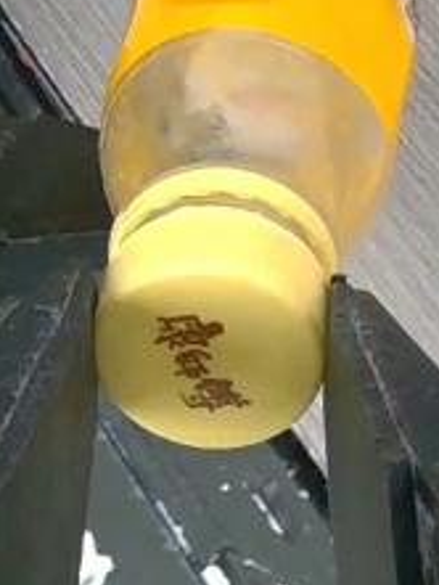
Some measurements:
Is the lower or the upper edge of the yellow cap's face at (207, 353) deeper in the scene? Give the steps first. Normal (right, down, forward): x=-0.02, y=0.59, z=-0.81
Result: the lower edge
